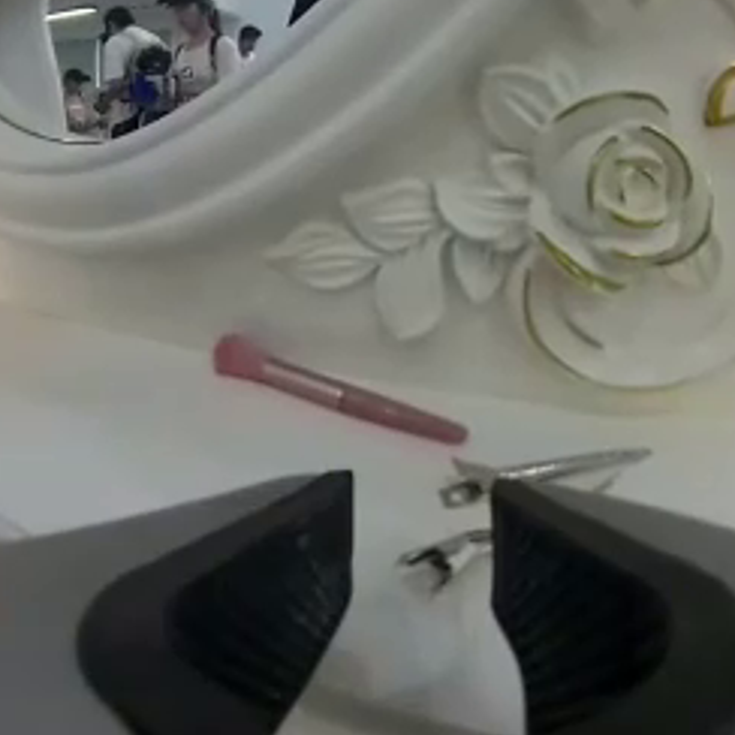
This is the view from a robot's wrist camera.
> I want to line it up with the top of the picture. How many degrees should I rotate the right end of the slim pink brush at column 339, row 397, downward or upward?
Turn it upward by 20 degrees
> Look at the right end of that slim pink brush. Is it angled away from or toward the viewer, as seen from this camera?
Toward the viewer
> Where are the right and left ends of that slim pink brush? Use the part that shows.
column 466, row 439 and column 213, row 349
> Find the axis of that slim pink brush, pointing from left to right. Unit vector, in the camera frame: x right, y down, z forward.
x=0.89, y=0.28, z=-0.37
